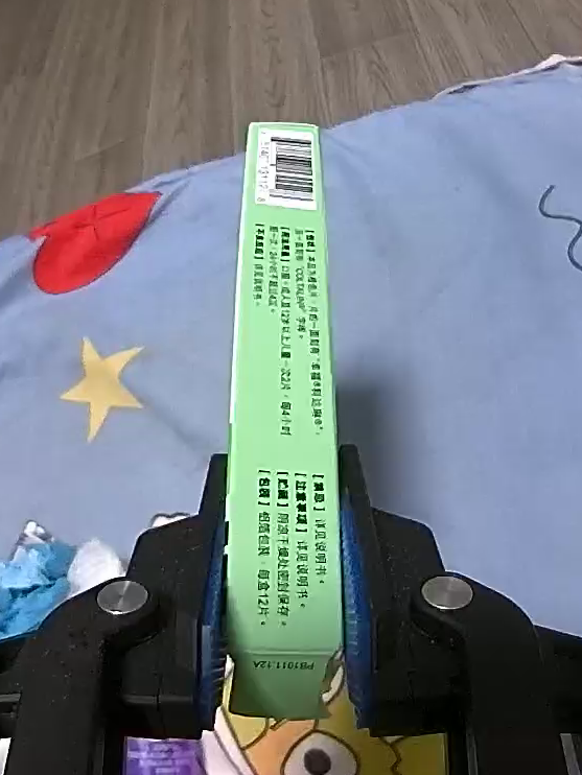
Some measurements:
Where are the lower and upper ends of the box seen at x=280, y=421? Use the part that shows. x=278, y=718 and x=283, y=122
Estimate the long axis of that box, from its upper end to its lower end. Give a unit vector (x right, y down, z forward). [0.00, 0.85, -0.52]
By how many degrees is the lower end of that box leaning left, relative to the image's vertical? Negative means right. 0
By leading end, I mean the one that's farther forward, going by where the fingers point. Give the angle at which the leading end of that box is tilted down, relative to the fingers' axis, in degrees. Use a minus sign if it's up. -37
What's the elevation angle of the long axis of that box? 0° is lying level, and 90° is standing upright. 9°
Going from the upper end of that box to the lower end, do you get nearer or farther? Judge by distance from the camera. nearer
